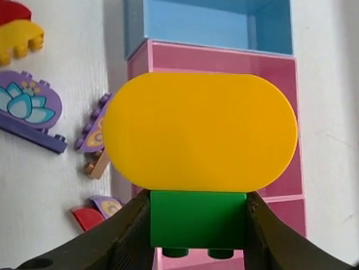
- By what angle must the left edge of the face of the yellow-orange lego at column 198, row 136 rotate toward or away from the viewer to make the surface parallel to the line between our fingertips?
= 0°
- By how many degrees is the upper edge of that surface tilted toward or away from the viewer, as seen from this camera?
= Toward by 2°
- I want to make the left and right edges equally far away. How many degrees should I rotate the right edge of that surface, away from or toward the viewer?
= Turn it away from the viewer by 3°
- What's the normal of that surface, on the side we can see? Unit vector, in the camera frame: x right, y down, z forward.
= (-0.10, 0.04, -0.99)
